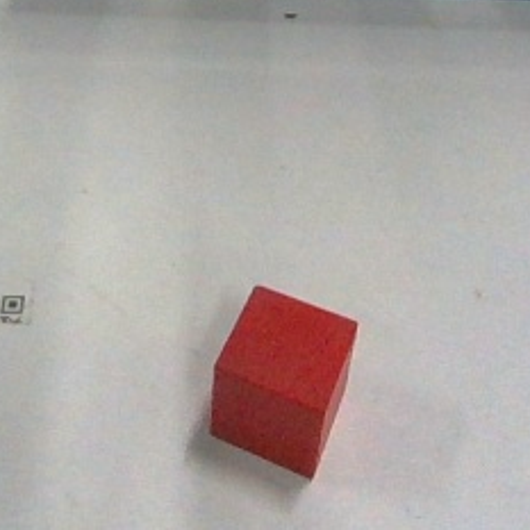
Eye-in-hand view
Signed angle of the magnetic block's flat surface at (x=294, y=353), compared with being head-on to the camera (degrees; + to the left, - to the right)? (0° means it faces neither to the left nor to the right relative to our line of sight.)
-6
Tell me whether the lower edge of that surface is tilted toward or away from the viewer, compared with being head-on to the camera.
toward
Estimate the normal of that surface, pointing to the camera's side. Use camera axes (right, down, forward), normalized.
(0.07, -0.67, -0.74)
